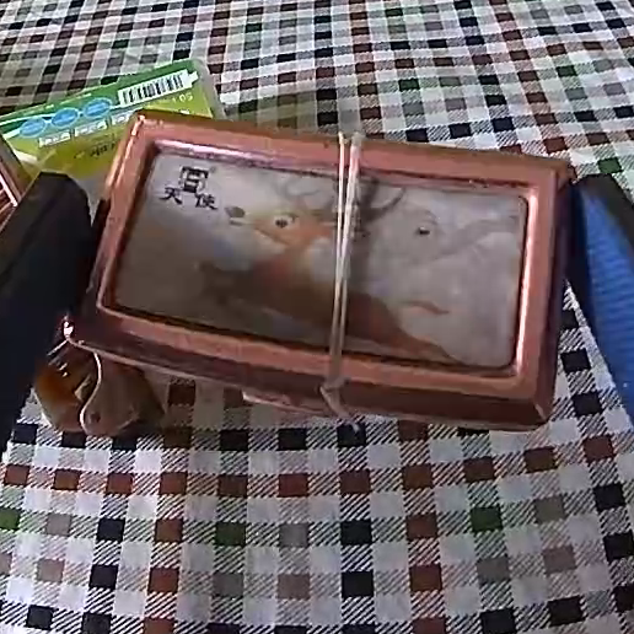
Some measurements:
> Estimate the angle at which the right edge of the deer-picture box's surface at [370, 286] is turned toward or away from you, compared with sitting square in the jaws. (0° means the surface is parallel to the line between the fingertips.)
Toward by 6 degrees
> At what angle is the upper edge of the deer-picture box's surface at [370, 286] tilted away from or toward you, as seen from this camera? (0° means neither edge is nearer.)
Away by 15 degrees
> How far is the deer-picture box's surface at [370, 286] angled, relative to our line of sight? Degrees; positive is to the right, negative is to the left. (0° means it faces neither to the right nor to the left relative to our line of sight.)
-3
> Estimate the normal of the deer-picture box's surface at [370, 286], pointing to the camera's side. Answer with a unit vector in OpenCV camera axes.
[-0.11, -0.23, -0.97]
